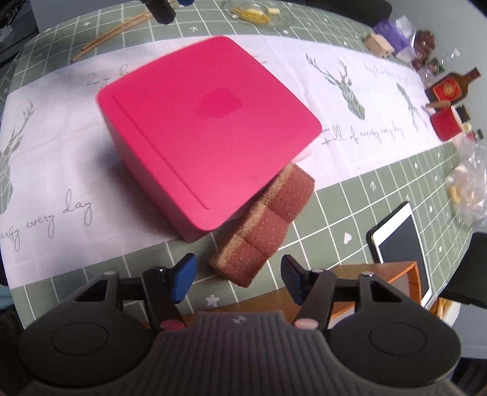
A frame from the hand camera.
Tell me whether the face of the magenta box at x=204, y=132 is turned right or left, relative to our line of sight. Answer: right
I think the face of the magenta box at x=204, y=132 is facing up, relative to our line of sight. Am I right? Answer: yes
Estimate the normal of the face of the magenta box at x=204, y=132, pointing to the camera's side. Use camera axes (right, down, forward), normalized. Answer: (0.29, -0.24, -0.93)
